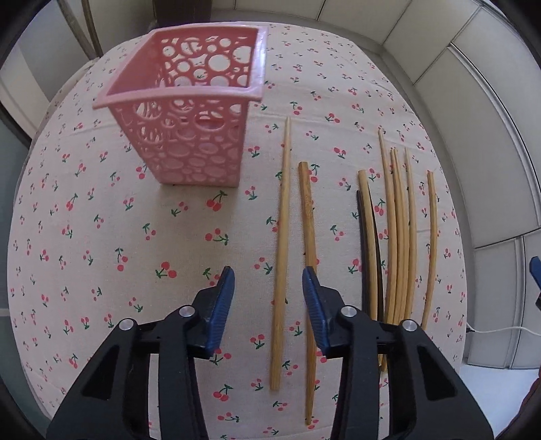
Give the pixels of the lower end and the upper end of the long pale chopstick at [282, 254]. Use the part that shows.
[273, 390] and [287, 117]
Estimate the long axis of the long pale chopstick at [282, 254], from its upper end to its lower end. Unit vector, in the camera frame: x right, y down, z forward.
x=-0.06, y=0.96, z=-0.26
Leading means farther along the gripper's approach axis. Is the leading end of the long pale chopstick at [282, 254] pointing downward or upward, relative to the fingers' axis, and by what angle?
up by 60 degrees
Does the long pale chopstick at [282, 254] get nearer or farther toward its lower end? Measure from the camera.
nearer
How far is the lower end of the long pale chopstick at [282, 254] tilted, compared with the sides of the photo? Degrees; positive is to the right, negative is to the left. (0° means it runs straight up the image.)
-3
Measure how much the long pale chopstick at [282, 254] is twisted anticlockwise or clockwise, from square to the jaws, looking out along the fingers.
clockwise by 4 degrees
